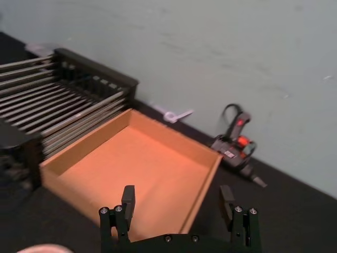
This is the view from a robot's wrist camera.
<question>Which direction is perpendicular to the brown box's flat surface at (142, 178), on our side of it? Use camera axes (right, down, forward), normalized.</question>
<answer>x=0.24, y=-0.80, z=-0.56</answer>
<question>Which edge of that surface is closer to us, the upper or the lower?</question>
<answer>Lower</answer>
